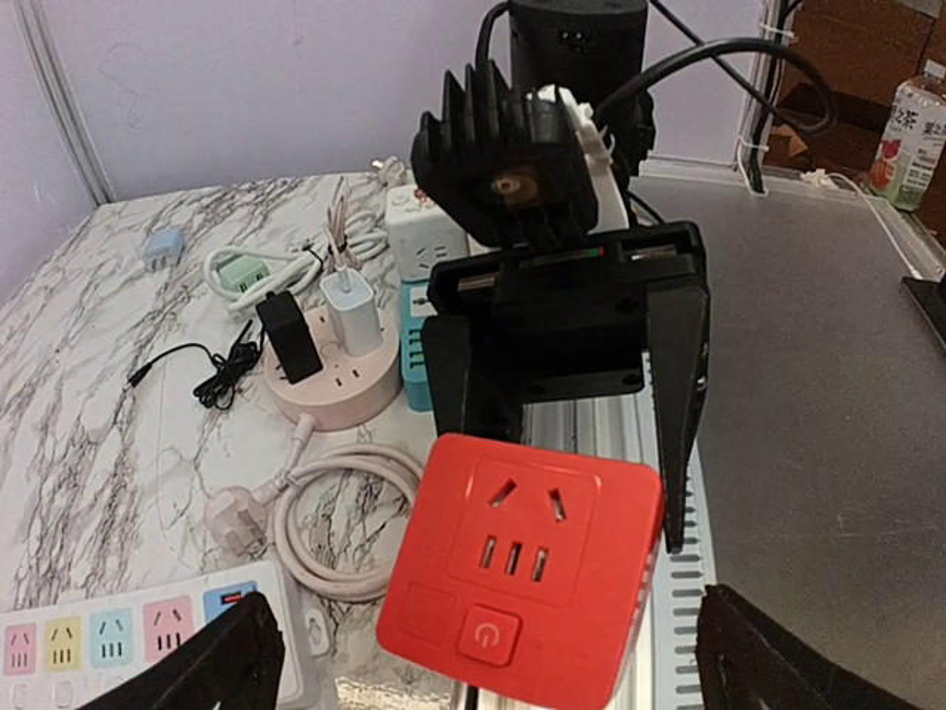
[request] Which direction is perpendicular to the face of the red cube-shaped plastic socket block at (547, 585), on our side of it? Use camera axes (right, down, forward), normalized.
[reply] [-0.36, -0.49, -0.79]
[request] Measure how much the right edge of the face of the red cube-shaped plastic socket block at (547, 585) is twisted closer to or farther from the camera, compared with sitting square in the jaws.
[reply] Closer by 19°.
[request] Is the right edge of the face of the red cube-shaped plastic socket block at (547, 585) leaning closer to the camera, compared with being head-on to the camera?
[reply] Yes.
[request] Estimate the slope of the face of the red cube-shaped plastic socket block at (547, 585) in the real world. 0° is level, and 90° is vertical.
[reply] 21°.
